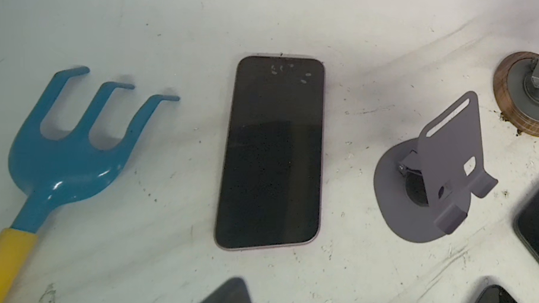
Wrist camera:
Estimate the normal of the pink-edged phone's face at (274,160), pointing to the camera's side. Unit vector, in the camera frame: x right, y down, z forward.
(-0.08, -0.30, -0.95)
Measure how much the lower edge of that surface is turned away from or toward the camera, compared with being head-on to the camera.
16° toward the camera.
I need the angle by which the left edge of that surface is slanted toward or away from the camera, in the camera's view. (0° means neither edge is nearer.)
4° away from the camera.
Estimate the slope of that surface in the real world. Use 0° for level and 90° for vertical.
2°.
